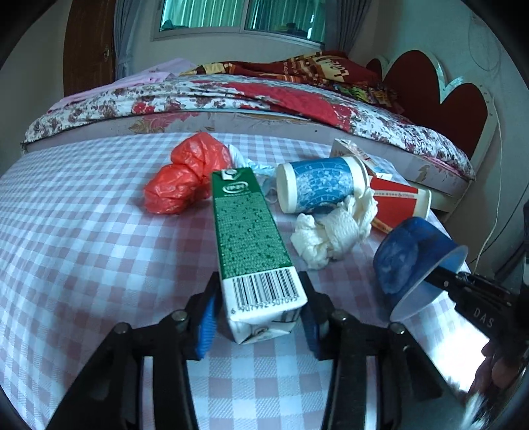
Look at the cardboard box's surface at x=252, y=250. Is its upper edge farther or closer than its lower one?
Farther
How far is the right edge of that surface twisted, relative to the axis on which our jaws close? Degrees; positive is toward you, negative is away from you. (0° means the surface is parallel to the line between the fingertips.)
0
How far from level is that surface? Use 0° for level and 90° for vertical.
6 degrees
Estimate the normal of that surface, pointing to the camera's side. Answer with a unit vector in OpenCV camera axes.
x=0.03, y=-0.74, z=-0.67
